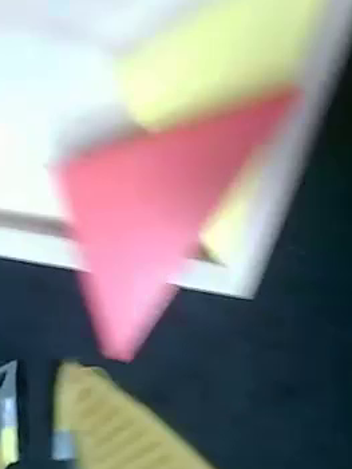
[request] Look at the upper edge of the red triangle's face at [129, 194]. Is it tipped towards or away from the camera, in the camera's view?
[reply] Towards.
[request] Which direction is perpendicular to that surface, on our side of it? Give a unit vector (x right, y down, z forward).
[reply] (0.13, 0.29, -0.95)
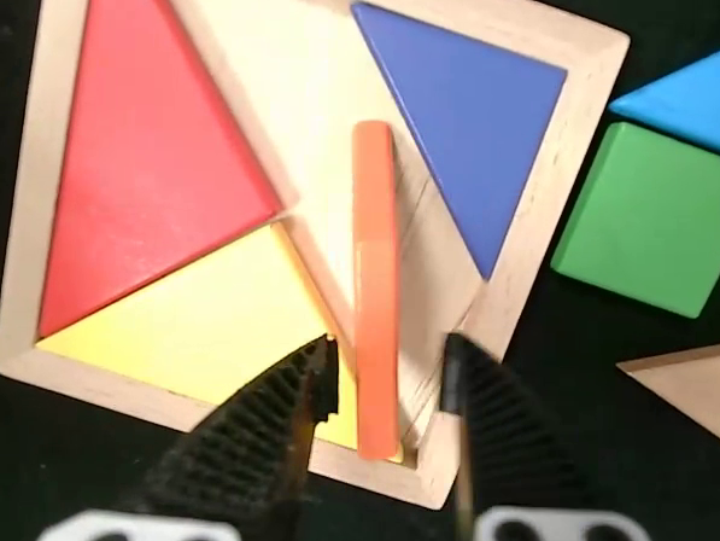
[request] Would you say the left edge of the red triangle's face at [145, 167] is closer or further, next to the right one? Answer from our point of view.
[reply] Further.
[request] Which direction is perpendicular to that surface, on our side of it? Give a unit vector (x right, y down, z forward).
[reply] (-0.08, 0.20, -0.98)
